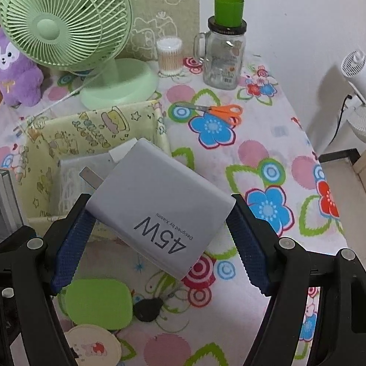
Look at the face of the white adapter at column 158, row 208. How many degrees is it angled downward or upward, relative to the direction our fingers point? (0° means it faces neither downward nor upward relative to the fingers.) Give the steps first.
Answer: Normal (right, down, forward): (0.08, -0.21, -0.97)
Fingers: (-0.09, -0.44, 0.89)
Result: 38° up.
